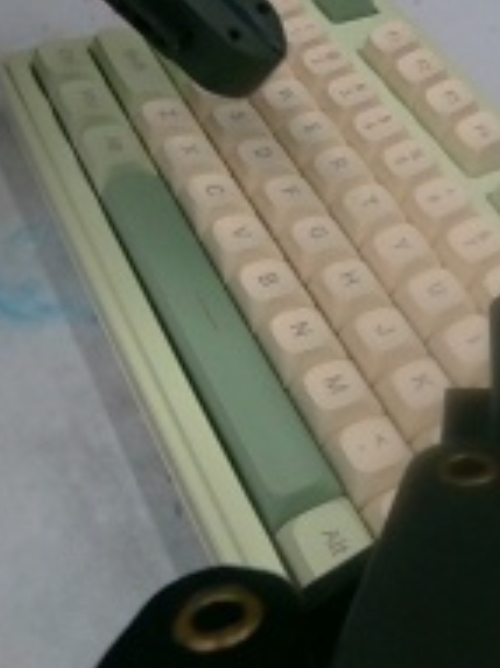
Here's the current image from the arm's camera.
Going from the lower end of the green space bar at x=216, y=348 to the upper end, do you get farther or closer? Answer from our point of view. farther
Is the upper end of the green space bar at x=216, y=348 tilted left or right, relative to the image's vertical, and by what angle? left by 29 degrees
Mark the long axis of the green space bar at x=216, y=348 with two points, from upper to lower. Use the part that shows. x=121, y=174 and x=306, y=511
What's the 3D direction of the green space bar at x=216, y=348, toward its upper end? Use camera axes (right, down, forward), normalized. [-0.40, -0.71, 0.58]
